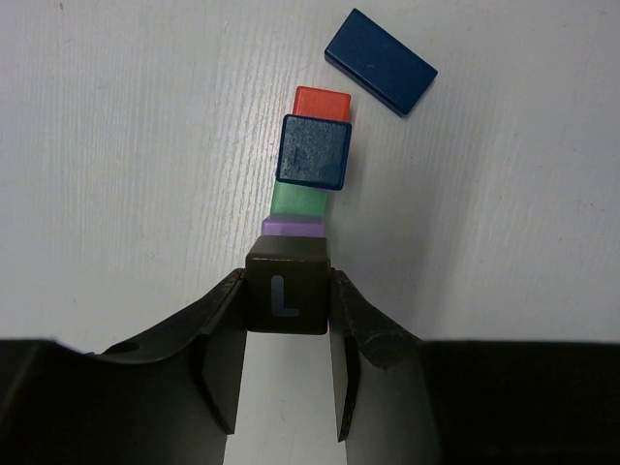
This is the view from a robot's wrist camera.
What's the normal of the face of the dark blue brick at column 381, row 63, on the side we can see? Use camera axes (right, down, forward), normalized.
[-0.02, 0.16, -0.99]
